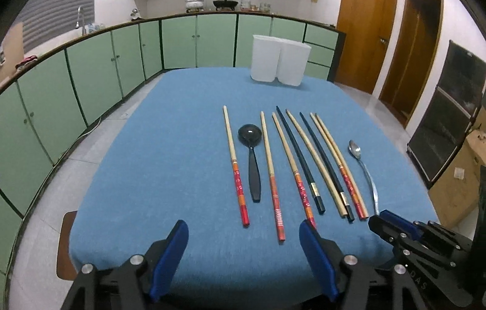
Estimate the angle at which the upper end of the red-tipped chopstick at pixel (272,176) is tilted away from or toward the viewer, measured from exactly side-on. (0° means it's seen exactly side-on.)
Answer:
Away by 47°
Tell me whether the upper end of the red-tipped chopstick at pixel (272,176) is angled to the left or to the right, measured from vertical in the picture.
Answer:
Left
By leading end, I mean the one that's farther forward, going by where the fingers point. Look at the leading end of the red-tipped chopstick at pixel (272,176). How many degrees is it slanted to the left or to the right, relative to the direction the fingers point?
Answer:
Left by 1°
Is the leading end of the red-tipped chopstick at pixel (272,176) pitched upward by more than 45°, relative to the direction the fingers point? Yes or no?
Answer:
No
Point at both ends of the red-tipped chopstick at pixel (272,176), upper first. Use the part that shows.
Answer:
(260,111) and (281,242)
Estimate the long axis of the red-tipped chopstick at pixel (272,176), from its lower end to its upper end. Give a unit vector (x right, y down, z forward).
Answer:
x=-0.02, y=-0.67, z=0.74
